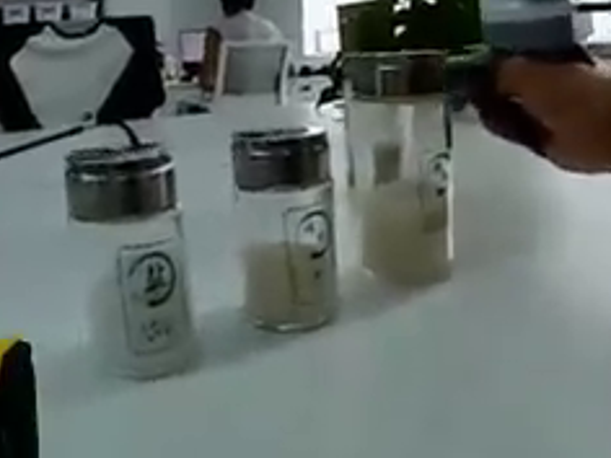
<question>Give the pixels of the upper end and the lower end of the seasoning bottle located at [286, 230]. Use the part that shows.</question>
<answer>[283, 129] and [290, 330]</answer>
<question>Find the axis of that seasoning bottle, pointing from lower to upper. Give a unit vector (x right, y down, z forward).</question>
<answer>x=-0.02, y=-0.97, z=-0.25</answer>
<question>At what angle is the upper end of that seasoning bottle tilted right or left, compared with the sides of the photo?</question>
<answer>Left by 2 degrees.</answer>
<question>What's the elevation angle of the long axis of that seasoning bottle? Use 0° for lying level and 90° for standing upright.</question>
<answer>86 degrees.</answer>
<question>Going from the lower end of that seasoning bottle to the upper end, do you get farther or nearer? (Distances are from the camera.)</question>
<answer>Nearer.</answer>
